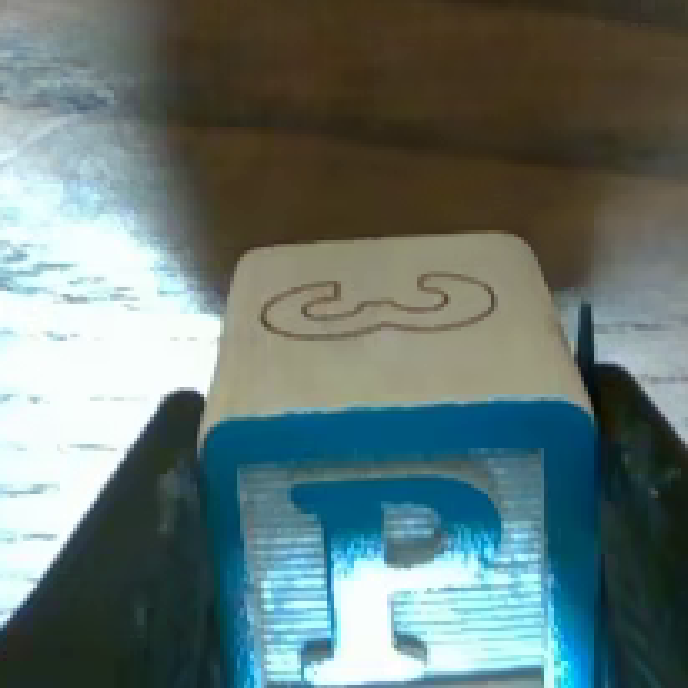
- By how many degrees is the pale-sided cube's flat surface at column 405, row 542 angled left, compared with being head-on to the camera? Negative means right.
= -3
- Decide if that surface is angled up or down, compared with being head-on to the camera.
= Down
